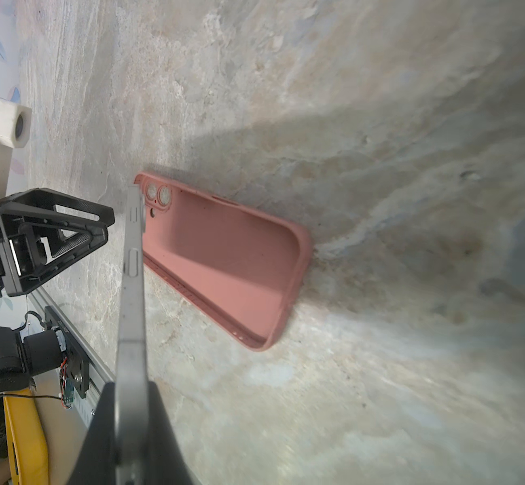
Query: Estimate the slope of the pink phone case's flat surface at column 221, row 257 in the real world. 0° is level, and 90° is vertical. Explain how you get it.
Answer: Normal (right, down, forward): [-0.52, 0.11, -0.85]
Up: [-0.52, 0.10, -0.85]
Result: 1°.
